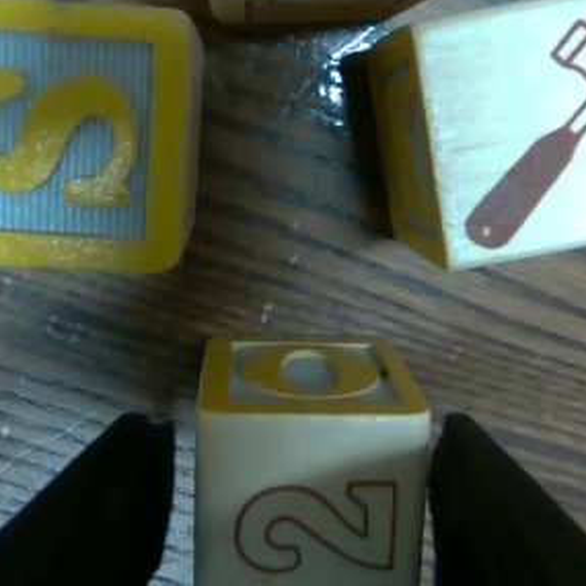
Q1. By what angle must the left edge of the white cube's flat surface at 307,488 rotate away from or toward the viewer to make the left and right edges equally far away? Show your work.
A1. Normal (right, down, forward): [0.09, 0.18, -0.98]
Result: Turn it away from the viewer by 7°

